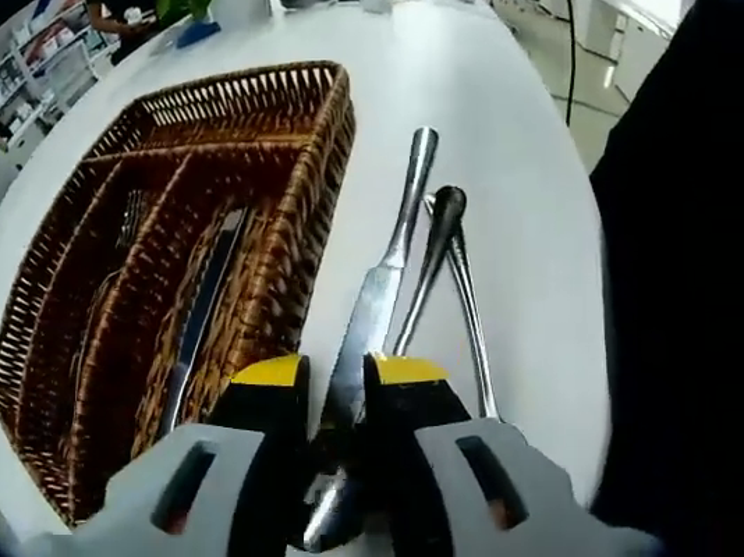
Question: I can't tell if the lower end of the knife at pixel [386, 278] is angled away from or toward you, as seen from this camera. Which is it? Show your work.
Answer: Ends: lower [328, 424]; upper [429, 128]
Axis, upper to lower (right, down, forward): x=-0.31, y=0.87, z=-0.38
Result: toward me

